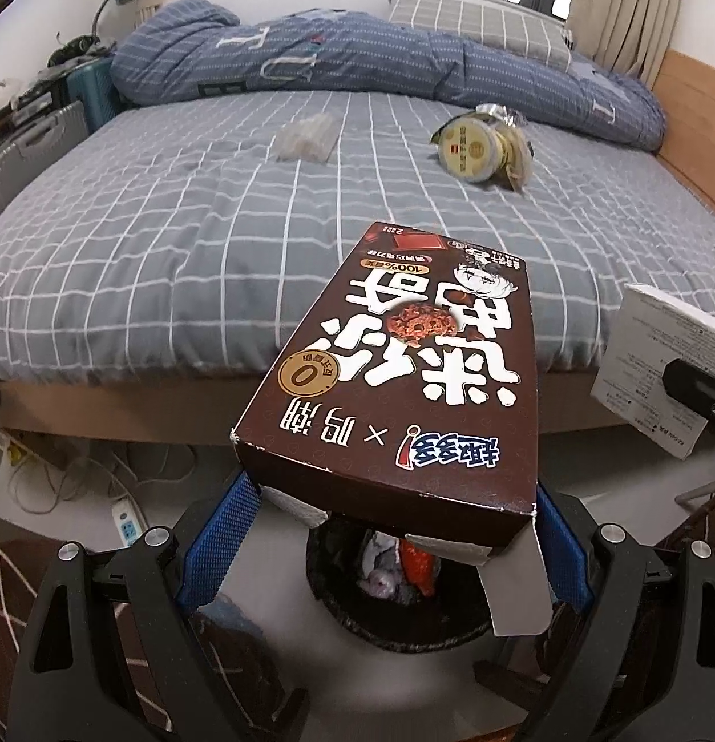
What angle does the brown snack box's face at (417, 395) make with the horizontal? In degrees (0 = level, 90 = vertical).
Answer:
7 deg
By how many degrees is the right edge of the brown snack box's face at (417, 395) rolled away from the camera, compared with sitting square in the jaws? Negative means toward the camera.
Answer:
2
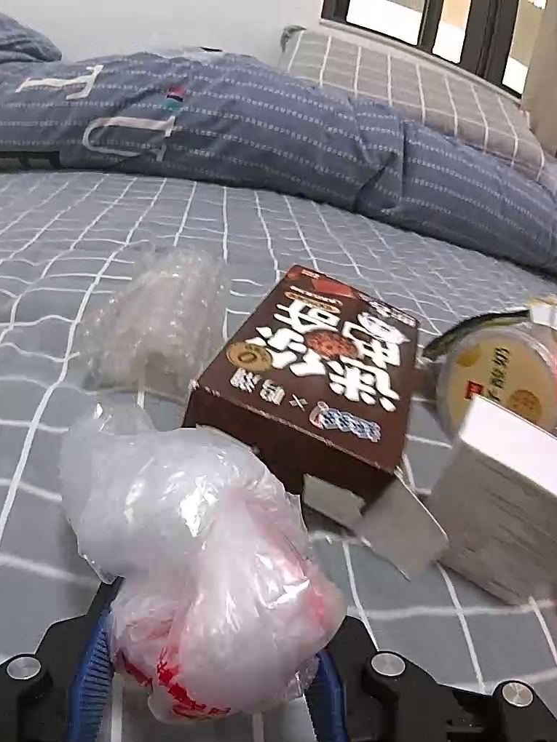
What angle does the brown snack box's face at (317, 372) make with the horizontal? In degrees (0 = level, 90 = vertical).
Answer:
5 deg
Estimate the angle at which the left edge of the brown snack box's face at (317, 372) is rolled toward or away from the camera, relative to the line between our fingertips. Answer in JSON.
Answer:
{"direction": "toward", "degrees": 7}
